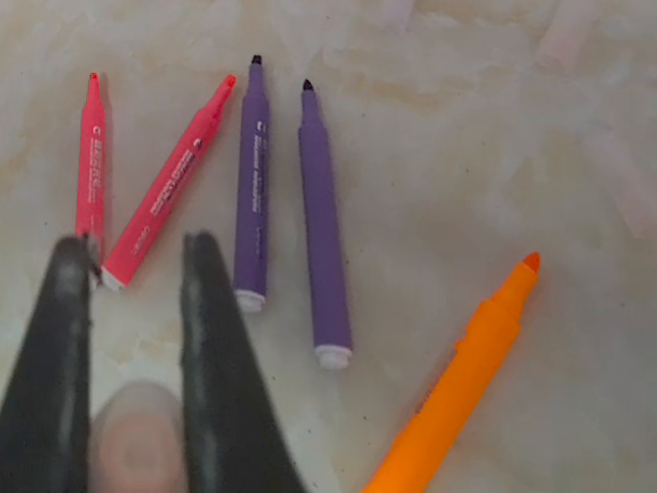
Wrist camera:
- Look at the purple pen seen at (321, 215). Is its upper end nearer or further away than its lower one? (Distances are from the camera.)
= Further away.
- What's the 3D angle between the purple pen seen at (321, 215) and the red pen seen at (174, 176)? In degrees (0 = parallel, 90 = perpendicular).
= 35 degrees.
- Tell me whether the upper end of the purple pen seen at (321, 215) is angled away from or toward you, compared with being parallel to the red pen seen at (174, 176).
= Away.
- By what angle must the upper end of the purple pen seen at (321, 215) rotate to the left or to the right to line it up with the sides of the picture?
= Turn it right by 6 degrees.
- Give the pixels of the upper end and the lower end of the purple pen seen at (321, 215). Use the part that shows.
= (308, 81) and (336, 369)
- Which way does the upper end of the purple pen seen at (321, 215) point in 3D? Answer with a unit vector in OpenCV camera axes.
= x=-0.05, y=-0.95, z=0.32
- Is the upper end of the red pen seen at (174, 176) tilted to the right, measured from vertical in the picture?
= Yes.
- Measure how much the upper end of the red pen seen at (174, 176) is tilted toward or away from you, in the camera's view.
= Away by 5 degrees.
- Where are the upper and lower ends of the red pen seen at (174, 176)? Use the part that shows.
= (234, 76) and (109, 285)
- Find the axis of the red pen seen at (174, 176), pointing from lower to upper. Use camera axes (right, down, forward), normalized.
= x=0.51, y=-0.85, z=0.13
